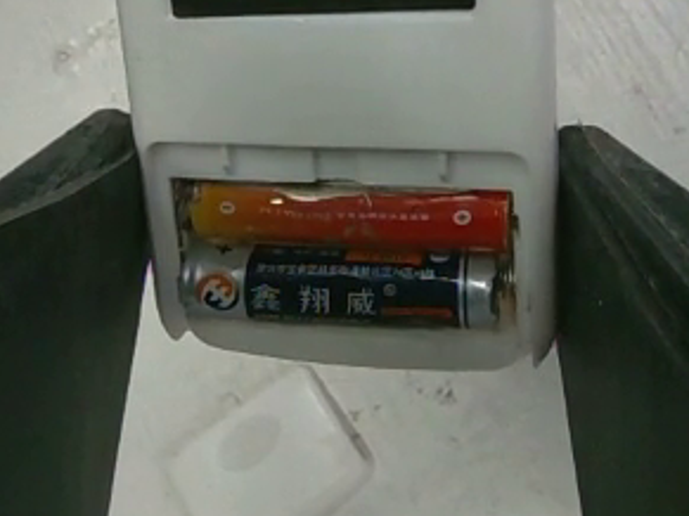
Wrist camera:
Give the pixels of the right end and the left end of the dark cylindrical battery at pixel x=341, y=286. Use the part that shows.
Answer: x=500, y=294 and x=181, y=278
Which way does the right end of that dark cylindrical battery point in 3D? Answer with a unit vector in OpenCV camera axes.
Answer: x=0.97, y=0.04, z=-0.24
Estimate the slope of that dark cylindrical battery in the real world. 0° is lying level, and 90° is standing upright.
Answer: 4 degrees.
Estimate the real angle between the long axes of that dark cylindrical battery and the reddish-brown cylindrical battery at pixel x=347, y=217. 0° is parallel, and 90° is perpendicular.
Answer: 1 degree.
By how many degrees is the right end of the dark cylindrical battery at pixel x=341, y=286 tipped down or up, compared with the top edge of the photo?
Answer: Down by 3 degrees.
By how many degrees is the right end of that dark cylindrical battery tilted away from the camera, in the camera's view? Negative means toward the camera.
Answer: -14
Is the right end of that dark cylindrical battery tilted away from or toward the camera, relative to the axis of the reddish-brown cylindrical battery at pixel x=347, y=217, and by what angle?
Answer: 0 degrees.
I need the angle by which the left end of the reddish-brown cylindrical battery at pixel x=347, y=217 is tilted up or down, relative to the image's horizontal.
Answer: Up by 2 degrees.
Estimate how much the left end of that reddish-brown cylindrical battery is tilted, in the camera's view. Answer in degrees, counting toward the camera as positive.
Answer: -15
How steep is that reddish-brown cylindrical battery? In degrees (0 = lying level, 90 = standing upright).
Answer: 5 degrees.
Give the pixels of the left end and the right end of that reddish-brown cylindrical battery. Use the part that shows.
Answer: x=182, y=210 and x=512, y=224
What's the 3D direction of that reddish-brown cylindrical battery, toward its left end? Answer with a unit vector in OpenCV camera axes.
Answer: x=-0.97, y=-0.05, z=0.25
